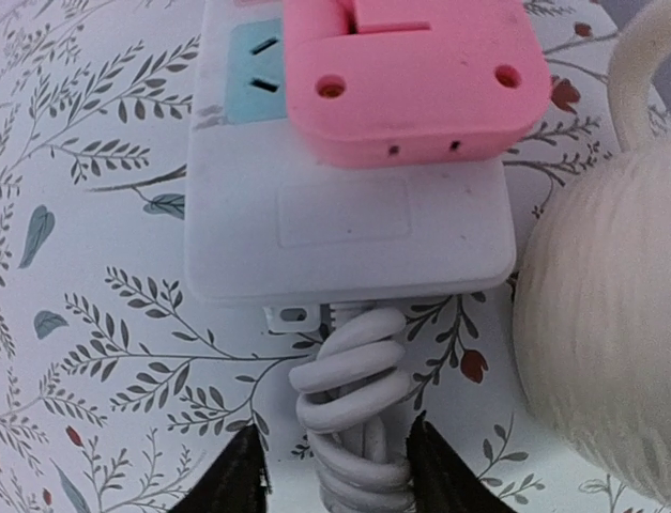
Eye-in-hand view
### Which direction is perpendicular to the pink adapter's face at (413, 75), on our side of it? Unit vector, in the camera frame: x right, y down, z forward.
x=-0.12, y=-0.08, z=-0.99

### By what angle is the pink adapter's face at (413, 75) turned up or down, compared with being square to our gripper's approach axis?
30 degrees up.

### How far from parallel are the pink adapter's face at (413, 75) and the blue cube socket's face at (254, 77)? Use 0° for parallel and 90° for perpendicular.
2 degrees.

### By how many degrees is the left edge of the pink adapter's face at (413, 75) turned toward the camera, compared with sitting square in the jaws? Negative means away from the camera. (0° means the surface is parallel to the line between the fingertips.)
-7

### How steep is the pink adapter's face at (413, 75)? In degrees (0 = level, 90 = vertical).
3 degrees.

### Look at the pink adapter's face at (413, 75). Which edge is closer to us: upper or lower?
The lower edge.

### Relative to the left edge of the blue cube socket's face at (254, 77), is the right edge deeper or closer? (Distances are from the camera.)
Closer.

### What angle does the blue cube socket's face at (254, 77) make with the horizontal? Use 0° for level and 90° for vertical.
1 degree.

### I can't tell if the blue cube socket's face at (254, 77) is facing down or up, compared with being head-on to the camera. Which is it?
Up.

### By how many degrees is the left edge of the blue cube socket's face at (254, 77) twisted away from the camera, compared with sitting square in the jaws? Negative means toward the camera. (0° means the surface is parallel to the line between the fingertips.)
7

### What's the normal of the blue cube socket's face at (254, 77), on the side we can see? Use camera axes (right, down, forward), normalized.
x=-0.11, y=-0.11, z=-0.99

